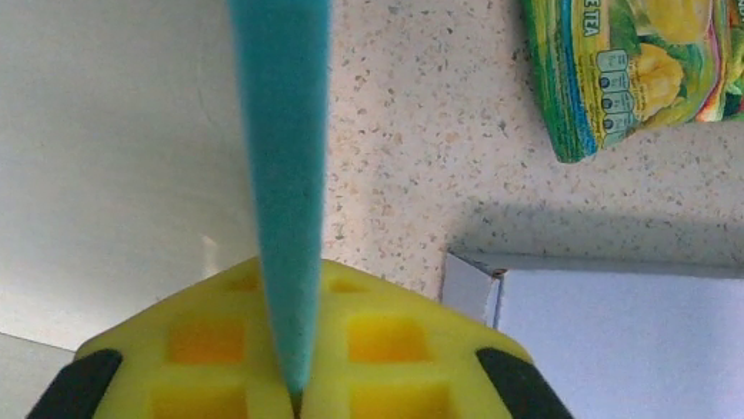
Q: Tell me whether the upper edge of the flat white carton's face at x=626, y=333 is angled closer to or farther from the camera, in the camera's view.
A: Closer to the camera
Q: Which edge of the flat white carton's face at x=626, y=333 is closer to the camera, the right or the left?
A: The left edge
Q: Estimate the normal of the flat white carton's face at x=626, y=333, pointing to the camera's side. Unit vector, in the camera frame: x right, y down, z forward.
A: [0.44, 0.22, -0.87]
